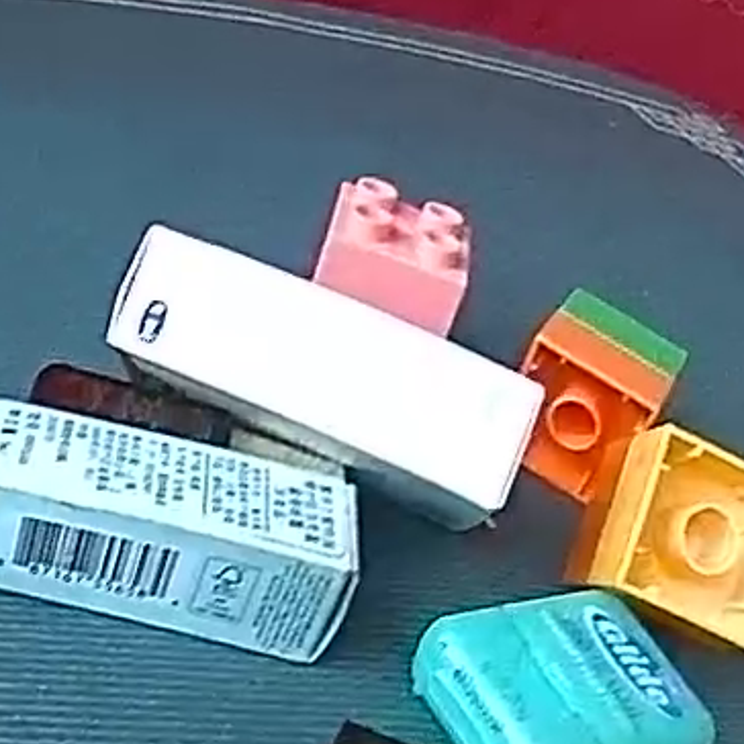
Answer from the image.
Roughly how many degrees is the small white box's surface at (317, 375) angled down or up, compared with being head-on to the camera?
up by 11°
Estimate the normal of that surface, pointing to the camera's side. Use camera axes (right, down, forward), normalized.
[0.09, -0.18, -0.98]
